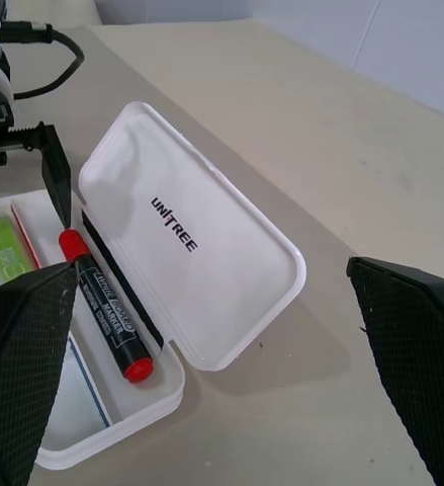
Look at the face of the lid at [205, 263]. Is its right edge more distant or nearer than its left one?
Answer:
nearer
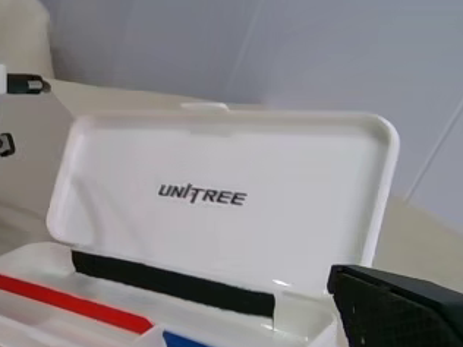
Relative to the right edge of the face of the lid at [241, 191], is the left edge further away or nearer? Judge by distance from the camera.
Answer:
further away
